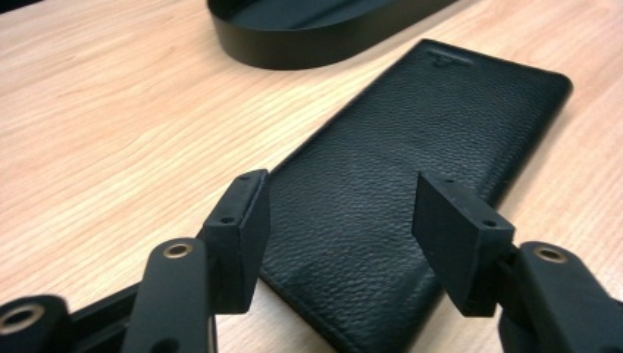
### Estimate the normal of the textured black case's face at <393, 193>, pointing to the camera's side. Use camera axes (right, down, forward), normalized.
x=-0.09, y=-0.62, z=-0.78

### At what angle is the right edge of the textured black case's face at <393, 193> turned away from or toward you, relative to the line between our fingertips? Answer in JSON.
{"direction": "toward", "degrees": 5}

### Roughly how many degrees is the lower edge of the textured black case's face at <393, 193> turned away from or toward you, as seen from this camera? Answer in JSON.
{"direction": "toward", "degrees": 36}

